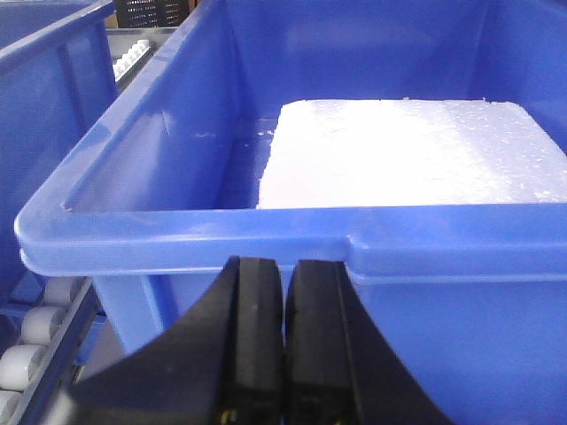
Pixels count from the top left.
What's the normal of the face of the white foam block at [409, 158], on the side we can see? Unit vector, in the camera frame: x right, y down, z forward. (-0.01, -0.81, -0.58)
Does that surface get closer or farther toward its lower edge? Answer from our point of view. closer
